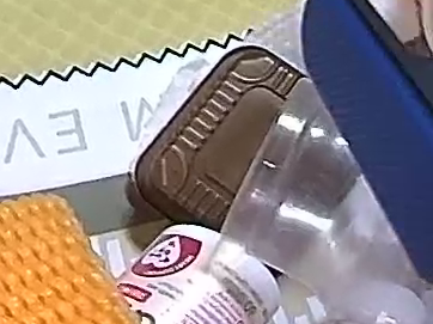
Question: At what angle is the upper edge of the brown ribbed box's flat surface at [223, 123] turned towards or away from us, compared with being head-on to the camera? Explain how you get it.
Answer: Normal (right, down, forward): (-0.06, -0.15, -0.99)
Result: 12 degrees away from us.

